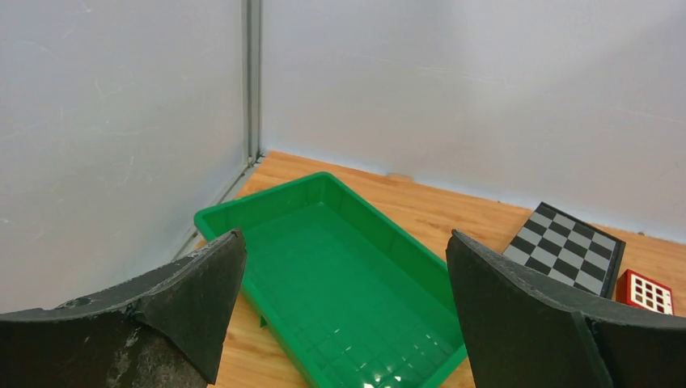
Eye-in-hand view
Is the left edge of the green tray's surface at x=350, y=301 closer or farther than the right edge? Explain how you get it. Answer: Normal (right, down, forward): [0.14, -0.80, -0.58]
Result: Closer.
